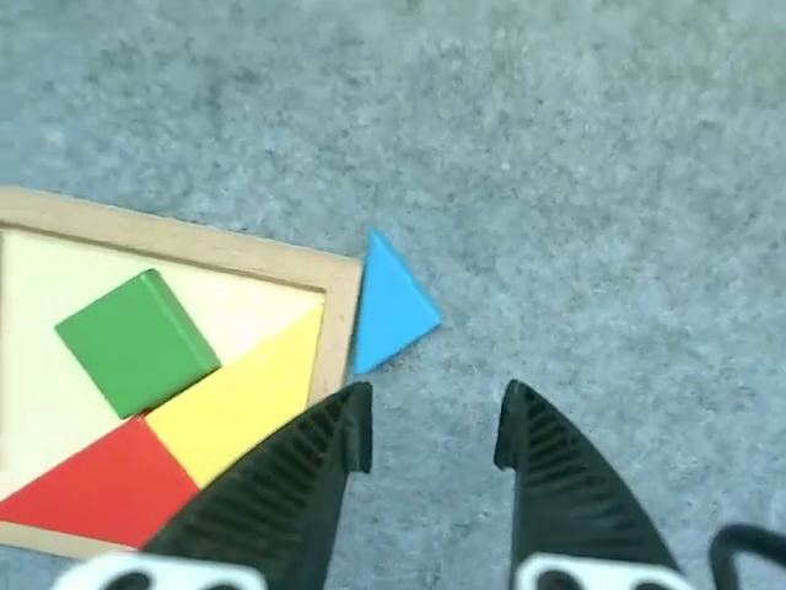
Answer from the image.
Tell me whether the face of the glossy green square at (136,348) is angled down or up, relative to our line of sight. Down.
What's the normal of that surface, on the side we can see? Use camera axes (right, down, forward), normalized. x=-0.06, y=0.17, z=-0.98
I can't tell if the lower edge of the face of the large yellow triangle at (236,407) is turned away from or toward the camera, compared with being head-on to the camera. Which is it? Away from the camera.
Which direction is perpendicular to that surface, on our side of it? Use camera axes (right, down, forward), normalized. x=-0.04, y=0.22, z=-0.97
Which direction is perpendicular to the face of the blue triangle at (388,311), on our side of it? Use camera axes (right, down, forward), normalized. x=-0.11, y=0.19, z=-0.97
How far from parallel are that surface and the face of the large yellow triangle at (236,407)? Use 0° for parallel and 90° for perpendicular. 5 degrees.
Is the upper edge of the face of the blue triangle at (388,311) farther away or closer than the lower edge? Closer.
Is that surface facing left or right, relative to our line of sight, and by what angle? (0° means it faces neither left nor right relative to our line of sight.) Left by 7 degrees.
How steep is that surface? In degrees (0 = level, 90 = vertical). 4 degrees.
